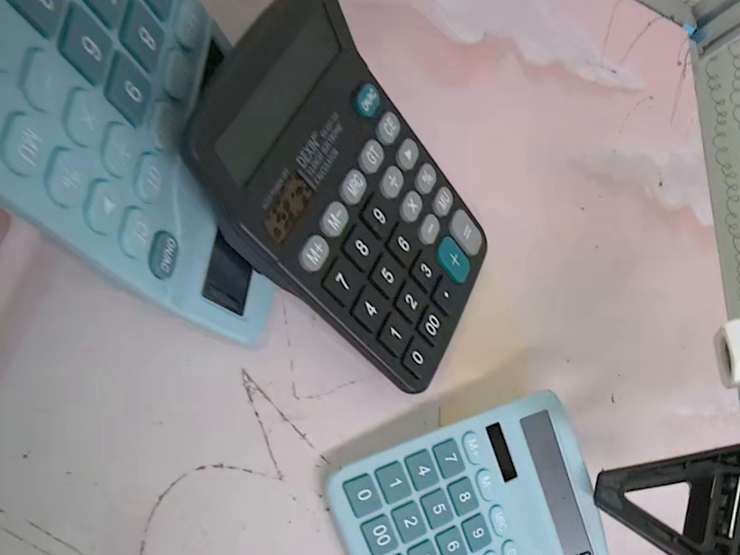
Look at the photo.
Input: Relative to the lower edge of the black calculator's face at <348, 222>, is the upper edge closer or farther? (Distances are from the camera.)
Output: Farther.
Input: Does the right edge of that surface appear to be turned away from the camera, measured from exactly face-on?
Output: Yes.
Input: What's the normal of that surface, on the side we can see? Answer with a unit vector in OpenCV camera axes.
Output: [0.62, -0.21, -0.76]
